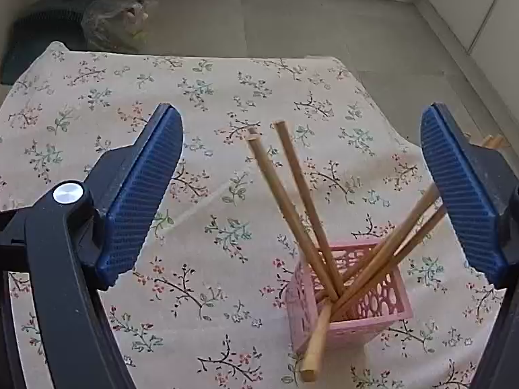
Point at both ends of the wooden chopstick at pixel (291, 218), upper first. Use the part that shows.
(252, 136) and (334, 297)
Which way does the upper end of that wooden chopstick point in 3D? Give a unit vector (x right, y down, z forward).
(-0.38, -0.78, -0.50)
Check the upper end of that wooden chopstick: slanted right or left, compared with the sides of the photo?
left
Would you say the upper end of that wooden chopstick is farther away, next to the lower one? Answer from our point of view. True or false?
false
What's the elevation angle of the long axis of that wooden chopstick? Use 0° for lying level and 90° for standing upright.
49°
